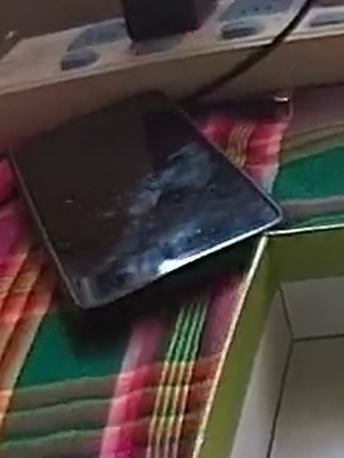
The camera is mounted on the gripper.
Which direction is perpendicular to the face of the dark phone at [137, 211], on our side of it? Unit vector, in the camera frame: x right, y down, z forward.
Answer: [-0.26, -0.84, -0.48]
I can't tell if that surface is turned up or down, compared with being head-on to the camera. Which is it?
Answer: up
